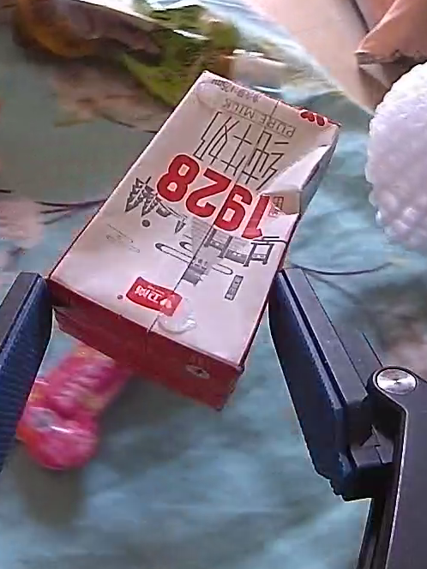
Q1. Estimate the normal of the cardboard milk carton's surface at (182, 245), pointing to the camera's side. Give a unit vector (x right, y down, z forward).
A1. x=0.18, y=-0.44, z=-0.88

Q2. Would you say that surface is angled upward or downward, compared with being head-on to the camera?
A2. upward

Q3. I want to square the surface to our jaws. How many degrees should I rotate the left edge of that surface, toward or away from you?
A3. turn it away from me by 4 deg

